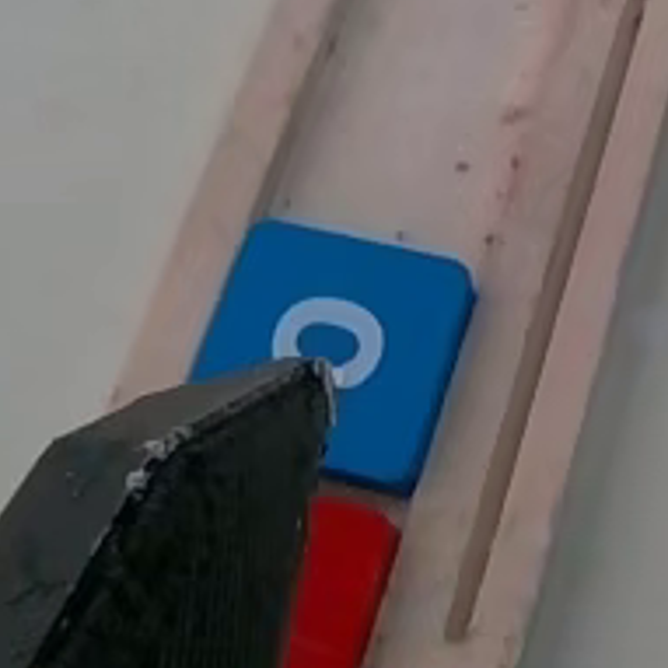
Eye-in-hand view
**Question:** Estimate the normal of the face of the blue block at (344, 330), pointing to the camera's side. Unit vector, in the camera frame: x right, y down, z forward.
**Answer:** [-0.17, -0.38, -0.91]

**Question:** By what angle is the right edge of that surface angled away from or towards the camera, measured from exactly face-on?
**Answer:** 10° towards

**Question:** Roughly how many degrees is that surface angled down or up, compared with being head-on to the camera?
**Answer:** 23° up

